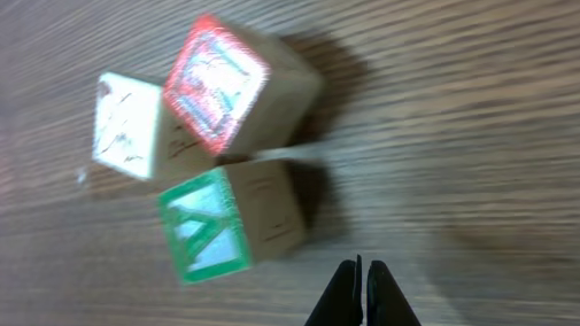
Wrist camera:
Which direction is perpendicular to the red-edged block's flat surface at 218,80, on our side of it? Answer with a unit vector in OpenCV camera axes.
[-0.56, 0.10, -0.82]

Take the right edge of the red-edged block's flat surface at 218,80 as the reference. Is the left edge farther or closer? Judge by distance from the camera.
Farther.

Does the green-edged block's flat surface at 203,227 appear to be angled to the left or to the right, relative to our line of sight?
Left.

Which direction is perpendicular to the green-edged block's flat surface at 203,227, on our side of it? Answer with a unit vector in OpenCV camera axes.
[-0.57, 0.10, -0.82]

